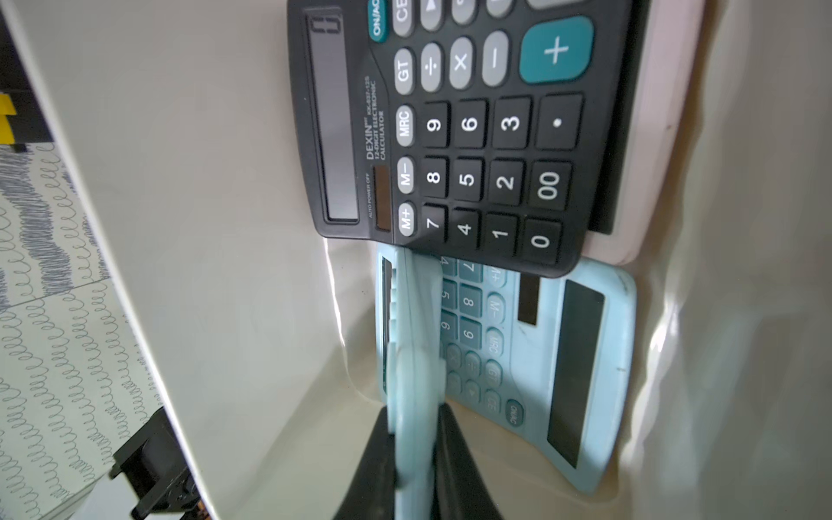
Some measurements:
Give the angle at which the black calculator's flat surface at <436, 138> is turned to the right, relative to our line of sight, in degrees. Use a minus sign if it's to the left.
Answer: -28
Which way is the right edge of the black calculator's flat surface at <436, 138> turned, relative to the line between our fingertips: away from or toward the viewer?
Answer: Toward the viewer
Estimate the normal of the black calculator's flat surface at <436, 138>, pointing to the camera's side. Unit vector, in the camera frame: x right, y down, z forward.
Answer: (-0.52, 0.32, -0.79)
